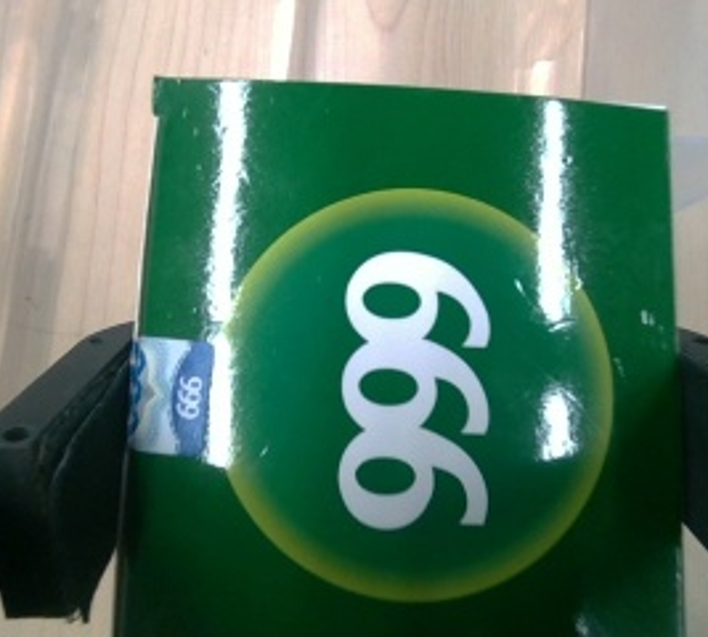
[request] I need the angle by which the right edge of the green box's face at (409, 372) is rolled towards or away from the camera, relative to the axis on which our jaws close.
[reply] 0°
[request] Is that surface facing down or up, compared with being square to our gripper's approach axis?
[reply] up
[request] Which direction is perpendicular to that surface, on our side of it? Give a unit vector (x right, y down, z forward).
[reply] (0.04, -0.11, -0.99)
